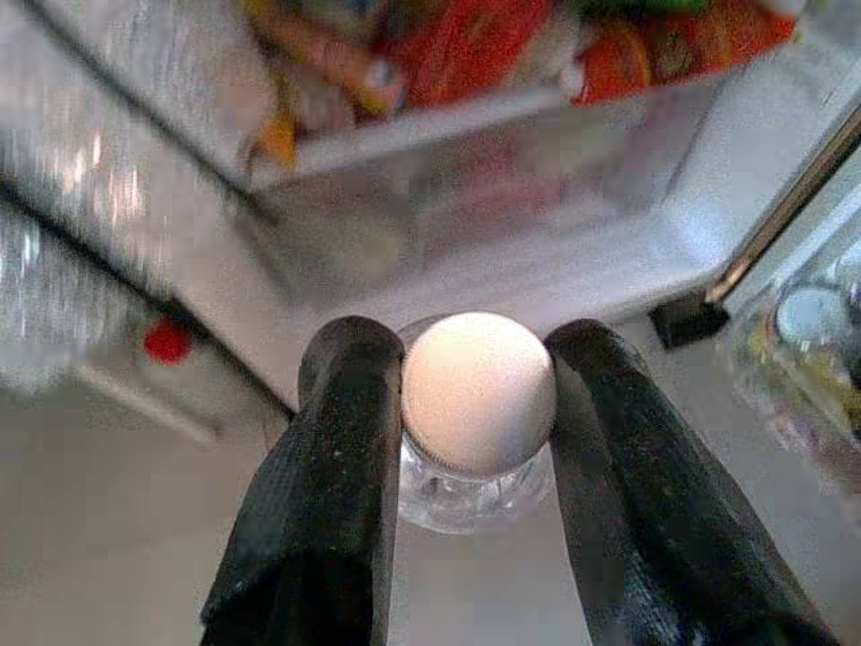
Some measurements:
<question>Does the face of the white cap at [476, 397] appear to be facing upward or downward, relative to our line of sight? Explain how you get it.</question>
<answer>Normal (right, down, forward): x=0.07, y=-0.31, z=-0.95
Result: Upward</answer>
